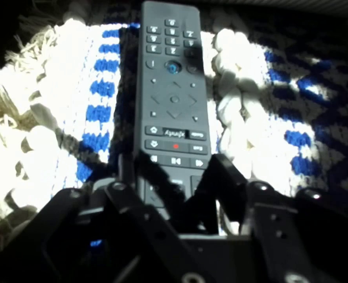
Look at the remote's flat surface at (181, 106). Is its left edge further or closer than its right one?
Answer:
Closer
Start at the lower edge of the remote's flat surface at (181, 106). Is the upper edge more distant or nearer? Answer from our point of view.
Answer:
More distant
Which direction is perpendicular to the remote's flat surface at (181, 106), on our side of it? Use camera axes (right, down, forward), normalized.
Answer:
x=0.26, y=-0.46, z=-0.85
